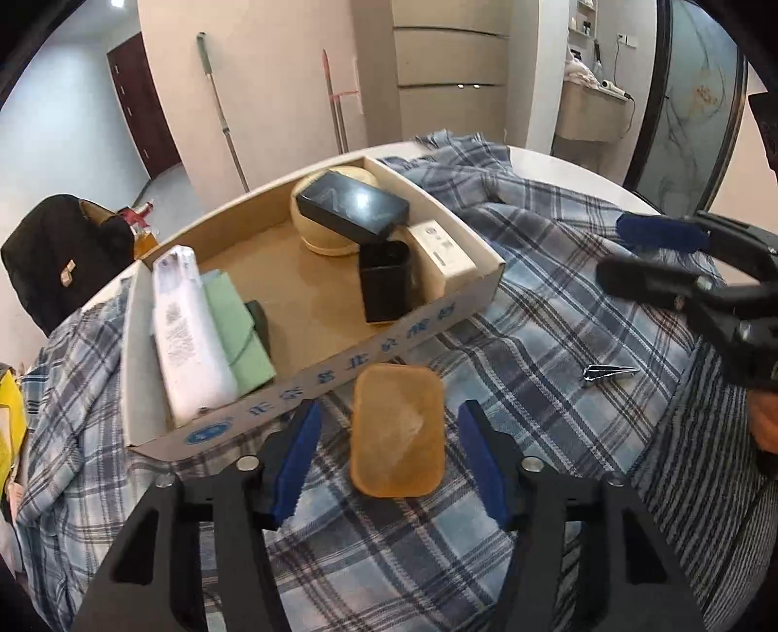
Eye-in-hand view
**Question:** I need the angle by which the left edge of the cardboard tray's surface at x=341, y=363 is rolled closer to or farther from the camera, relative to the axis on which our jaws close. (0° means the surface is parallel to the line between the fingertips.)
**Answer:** closer by 30°

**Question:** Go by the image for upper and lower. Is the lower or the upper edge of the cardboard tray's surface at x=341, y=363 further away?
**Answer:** lower

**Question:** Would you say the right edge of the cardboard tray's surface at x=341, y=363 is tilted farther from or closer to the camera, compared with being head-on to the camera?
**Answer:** farther

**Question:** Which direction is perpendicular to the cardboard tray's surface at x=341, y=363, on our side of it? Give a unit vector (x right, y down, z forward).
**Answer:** (0.50, 0.71, -0.49)

